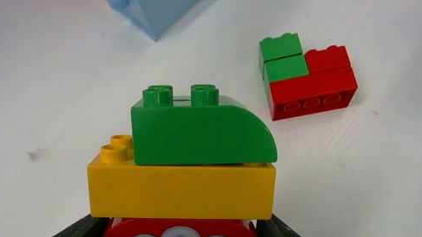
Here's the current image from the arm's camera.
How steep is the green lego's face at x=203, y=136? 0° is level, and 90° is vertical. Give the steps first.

Normal (right, down, forward): (0.07, 0.08, -0.99)
Up: (-0.12, -0.44, -0.89)
Result: 33°

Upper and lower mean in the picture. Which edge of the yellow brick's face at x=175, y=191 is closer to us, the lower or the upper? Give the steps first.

Normal (right, down, forward): (0.03, 0.14, -0.99)
Result: Upper

